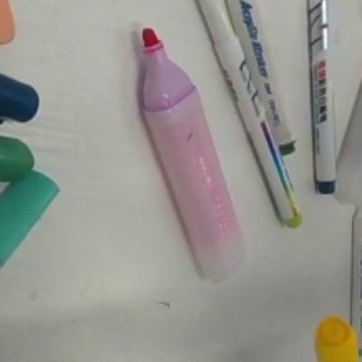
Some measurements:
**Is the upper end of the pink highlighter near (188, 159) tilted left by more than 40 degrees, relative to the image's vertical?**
No

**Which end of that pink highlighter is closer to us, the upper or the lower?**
Upper

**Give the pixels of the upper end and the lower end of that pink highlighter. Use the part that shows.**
(146, 28) and (227, 278)

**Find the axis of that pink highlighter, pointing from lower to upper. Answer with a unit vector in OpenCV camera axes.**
[-0.29, -0.87, -0.39]

